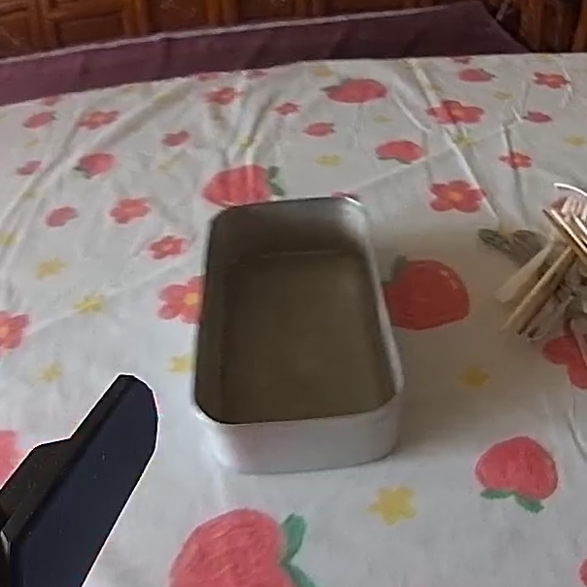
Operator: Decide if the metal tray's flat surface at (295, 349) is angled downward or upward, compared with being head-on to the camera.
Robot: Up
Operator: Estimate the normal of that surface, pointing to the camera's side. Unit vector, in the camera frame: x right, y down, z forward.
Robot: (-0.09, -0.72, -0.69)
